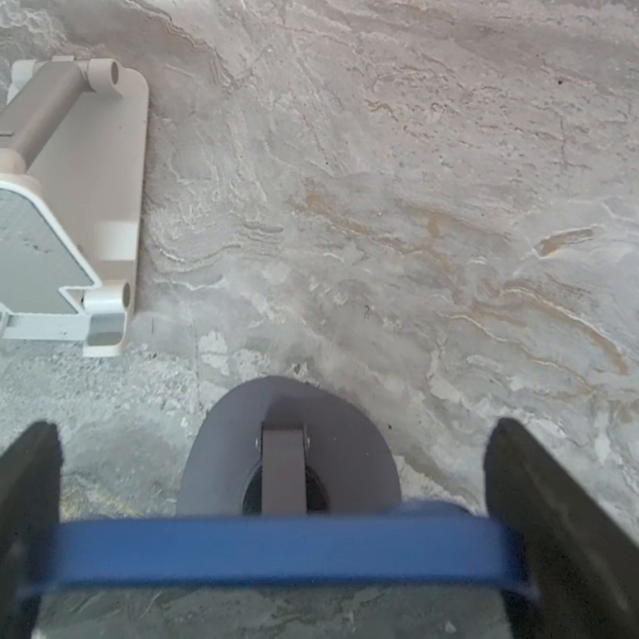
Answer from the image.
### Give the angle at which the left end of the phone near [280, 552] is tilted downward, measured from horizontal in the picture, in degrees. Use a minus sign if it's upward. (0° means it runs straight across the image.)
1

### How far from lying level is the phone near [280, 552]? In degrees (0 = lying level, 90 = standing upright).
2°.

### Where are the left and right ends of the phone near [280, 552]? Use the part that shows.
[38, 555] and [522, 549]

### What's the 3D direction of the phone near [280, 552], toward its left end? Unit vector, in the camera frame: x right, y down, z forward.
x=-1.00, y=0.04, z=-0.04

